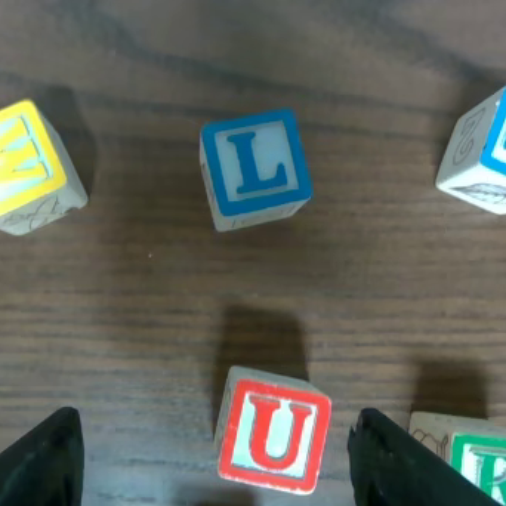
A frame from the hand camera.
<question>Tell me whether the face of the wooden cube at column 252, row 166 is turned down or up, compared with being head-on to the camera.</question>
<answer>up</answer>
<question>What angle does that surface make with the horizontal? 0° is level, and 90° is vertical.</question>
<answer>0°</answer>
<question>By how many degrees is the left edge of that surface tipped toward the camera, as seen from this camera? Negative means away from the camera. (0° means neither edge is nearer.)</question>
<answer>7</answer>
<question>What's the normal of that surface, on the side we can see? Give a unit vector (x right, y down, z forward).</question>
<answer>(0.12, -0.11, -0.99)</answer>
